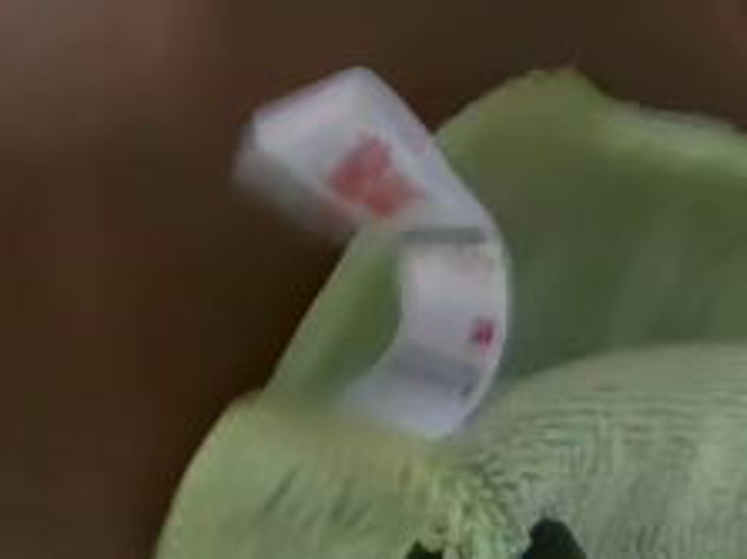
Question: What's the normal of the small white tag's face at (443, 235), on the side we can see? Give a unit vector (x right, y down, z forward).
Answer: x=0.30, y=0.16, z=-0.94

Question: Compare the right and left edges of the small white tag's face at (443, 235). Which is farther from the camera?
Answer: The right edge.

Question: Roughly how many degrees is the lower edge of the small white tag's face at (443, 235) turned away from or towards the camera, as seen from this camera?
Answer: Away from the camera by 8°.

